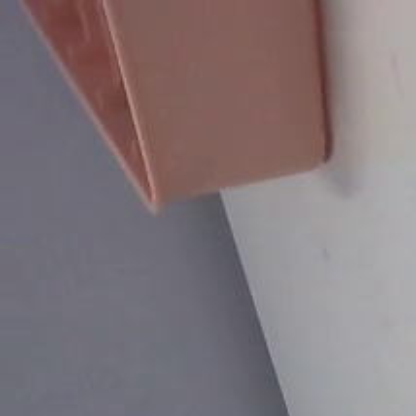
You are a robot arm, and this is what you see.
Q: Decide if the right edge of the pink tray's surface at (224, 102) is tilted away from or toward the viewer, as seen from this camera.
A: away
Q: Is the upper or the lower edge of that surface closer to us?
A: upper
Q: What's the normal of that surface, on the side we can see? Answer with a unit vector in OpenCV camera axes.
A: (0.38, 0.44, -0.81)
